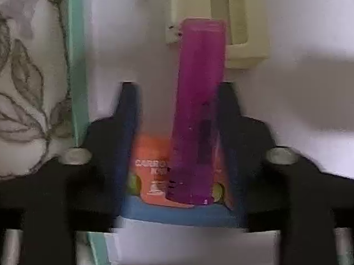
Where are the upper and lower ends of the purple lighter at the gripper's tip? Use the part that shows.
column 207, row 18 and column 184, row 205

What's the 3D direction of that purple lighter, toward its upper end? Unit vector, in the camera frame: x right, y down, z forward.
[0.13, -0.99, -0.04]

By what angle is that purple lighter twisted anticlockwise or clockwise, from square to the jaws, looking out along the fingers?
clockwise by 9°

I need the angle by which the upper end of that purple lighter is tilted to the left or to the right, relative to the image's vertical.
to the right by 7°

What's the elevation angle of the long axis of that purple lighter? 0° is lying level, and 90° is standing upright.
1°

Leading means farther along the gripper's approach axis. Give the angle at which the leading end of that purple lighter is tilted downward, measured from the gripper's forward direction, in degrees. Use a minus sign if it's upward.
-56

